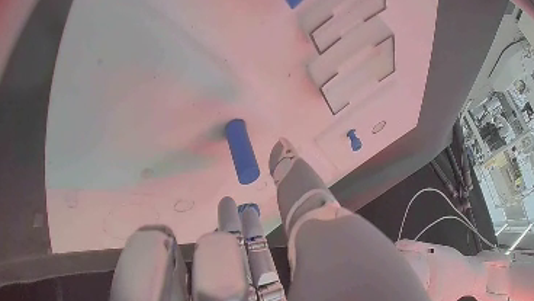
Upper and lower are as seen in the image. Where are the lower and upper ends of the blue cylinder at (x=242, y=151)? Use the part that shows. (x=251, y=182) and (x=232, y=119)
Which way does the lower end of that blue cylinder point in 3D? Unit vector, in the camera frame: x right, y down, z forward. x=0.34, y=0.74, z=-0.58
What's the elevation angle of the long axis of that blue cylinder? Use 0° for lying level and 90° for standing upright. 88°
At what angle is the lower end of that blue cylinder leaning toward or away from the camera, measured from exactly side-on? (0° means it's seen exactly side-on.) Toward by 39°
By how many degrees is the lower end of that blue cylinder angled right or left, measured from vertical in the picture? Right by 17°
